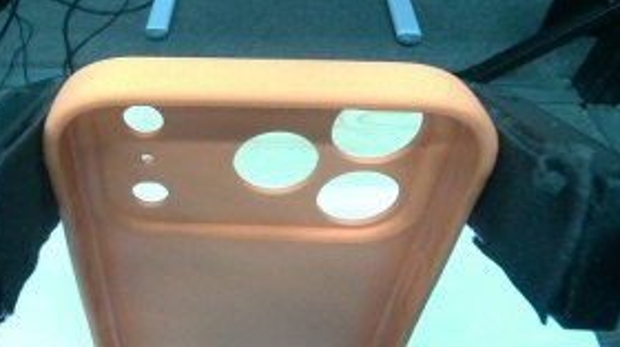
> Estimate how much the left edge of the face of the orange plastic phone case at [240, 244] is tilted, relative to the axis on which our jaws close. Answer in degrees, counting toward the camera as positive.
-2
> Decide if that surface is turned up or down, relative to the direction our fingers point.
down
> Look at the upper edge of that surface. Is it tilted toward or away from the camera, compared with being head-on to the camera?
toward the camera
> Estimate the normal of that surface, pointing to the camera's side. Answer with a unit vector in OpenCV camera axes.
(0.14, 0.61, -0.78)
